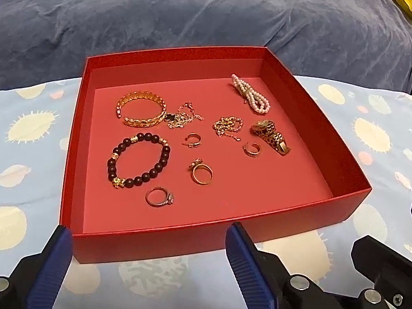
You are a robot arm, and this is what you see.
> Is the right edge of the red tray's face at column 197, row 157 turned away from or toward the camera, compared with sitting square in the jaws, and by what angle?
Toward by 4°
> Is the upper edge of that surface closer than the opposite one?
No
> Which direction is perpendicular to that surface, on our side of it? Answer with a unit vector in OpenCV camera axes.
x=0.10, y=-0.67, z=-0.74
